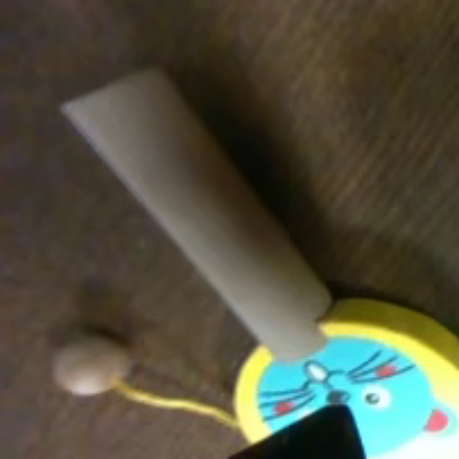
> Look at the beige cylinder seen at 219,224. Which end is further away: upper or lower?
lower
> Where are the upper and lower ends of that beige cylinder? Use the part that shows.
103,87 and 321,346
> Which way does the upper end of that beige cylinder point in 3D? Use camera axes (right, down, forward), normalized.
(-0.57, -0.80, -0.20)
